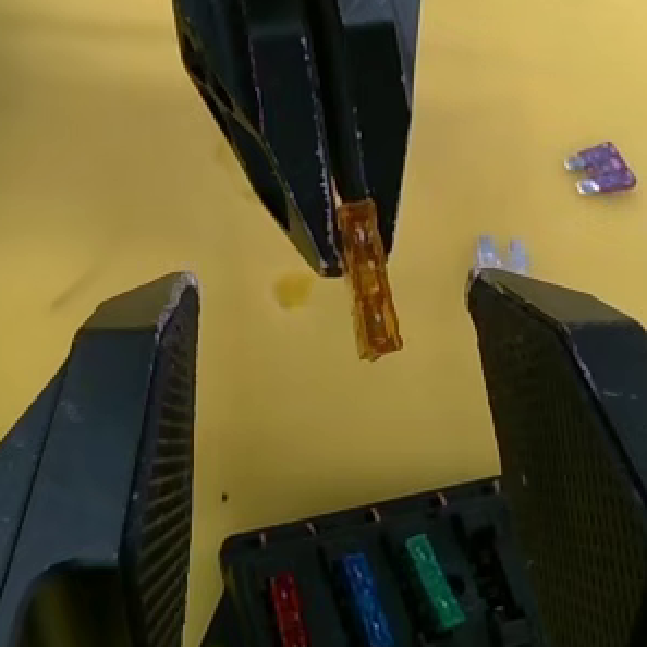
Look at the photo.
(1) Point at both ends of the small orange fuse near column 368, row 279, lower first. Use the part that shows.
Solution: column 381, row 357 and column 354, row 201
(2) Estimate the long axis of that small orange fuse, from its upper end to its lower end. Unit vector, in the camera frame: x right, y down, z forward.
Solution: (0.17, 0.97, 0.15)
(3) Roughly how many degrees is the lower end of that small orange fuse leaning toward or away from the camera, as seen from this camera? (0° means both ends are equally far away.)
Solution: away from the camera by 6 degrees
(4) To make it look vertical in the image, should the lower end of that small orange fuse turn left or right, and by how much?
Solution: turn it left by 10 degrees
